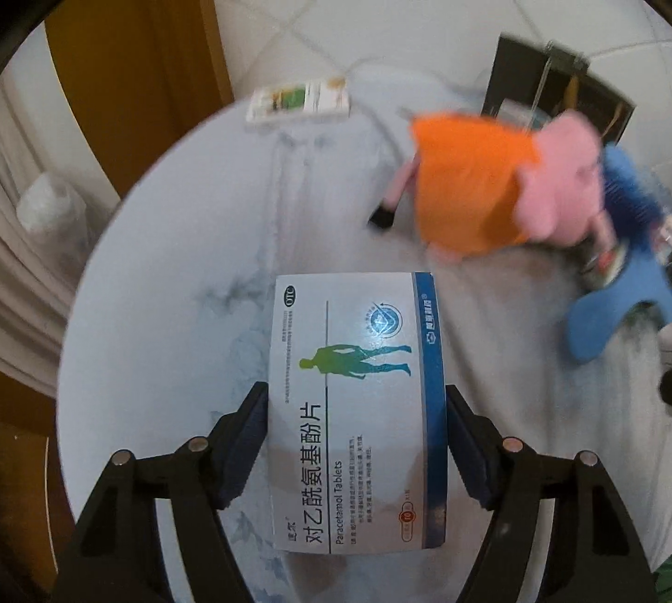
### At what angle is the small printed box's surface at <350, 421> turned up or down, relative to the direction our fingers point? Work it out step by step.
Normal (right, down, forward): [-0.14, -0.37, -0.92]
Fingers: [0.05, -0.22, 0.97]
Result: 35° up

